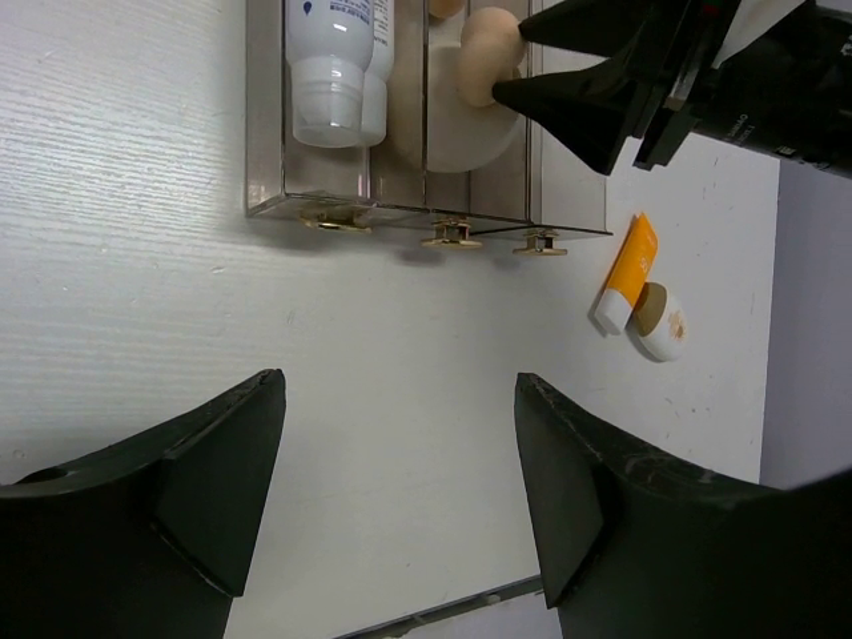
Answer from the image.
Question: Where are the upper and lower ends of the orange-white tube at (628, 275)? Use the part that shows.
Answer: (651, 215) and (606, 332)

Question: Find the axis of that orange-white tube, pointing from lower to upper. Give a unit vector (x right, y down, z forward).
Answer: (0.44, -0.82, 0.36)

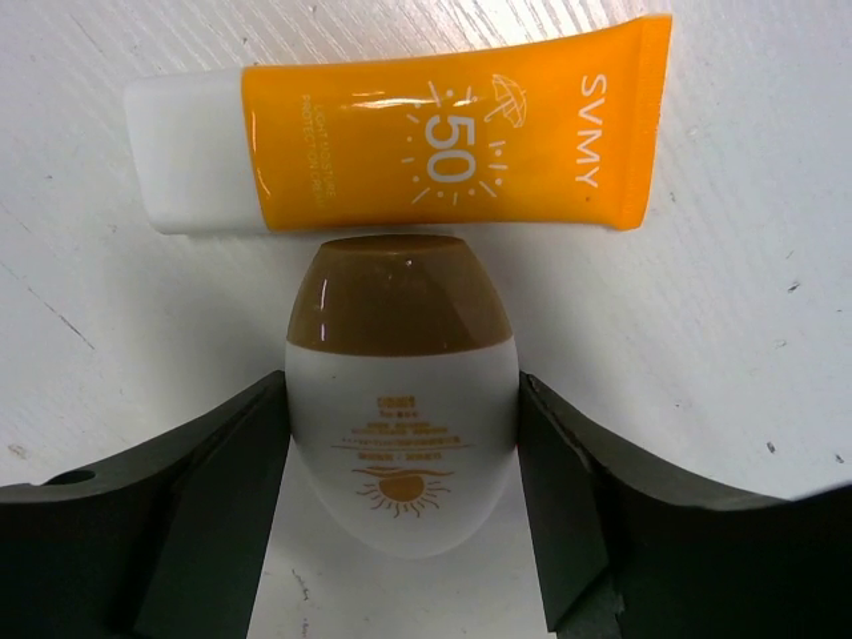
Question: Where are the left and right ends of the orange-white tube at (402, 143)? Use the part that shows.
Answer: (136, 168) and (664, 121)

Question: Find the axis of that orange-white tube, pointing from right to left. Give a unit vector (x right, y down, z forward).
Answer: (-1.00, 0.09, -0.02)

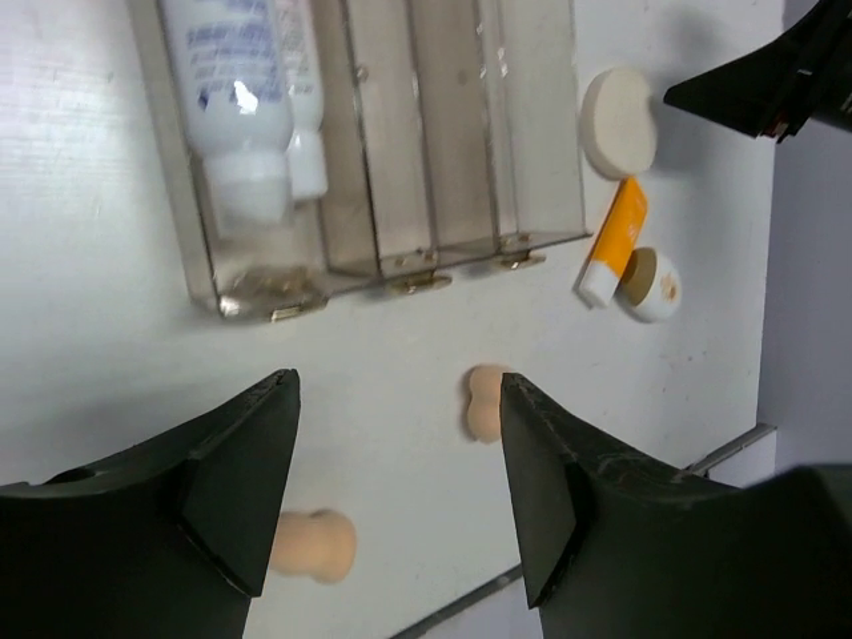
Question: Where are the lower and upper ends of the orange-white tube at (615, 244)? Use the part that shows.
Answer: (591, 306) and (640, 179)

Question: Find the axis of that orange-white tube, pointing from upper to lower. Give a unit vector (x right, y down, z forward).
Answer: (-0.41, 0.88, -0.24)

